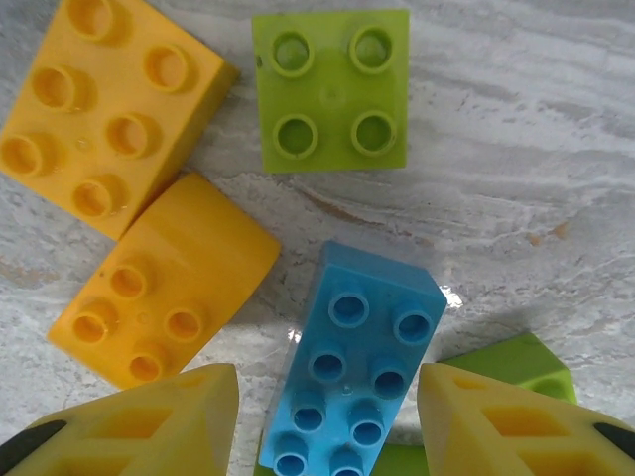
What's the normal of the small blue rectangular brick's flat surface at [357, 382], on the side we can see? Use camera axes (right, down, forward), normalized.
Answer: x=0.00, y=0.29, z=-0.96
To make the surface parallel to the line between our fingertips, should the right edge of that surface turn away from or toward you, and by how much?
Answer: turn it toward me by 1°
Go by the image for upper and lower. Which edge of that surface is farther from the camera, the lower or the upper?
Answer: lower
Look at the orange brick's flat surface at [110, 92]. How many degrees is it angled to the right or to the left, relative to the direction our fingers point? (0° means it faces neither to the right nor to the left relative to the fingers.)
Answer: right by 2°
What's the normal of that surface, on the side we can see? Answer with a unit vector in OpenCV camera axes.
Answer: x=0.01, y=0.30, z=-0.95
